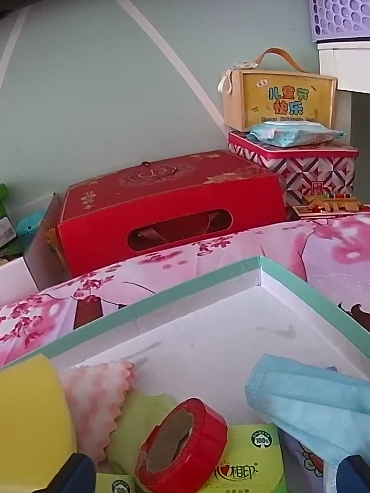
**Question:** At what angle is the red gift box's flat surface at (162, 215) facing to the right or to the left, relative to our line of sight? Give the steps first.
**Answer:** Normal (right, down, forward): [0.20, 0.09, -0.98]
Result: Right by 8°.

